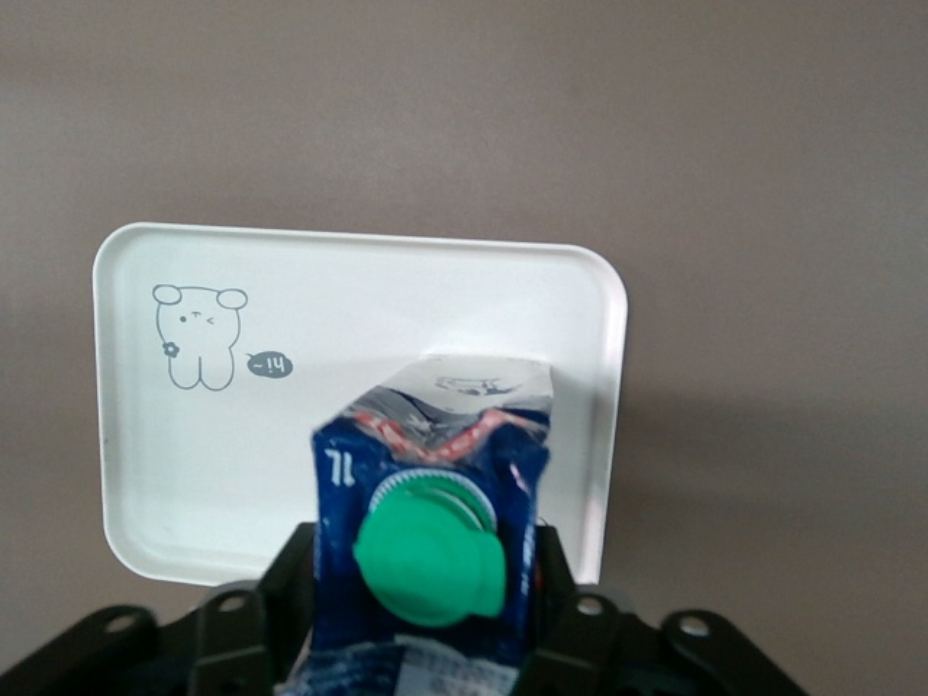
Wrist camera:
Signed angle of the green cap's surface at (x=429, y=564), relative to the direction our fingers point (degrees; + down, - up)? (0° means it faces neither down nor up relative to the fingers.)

4

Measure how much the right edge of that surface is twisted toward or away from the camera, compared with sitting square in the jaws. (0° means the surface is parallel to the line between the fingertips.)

Toward by 8°

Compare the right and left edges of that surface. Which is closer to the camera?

Right

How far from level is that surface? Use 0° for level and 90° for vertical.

3°

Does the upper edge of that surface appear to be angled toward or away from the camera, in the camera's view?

Toward

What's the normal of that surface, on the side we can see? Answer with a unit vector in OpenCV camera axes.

x=-0.14, y=0.18, z=-0.98

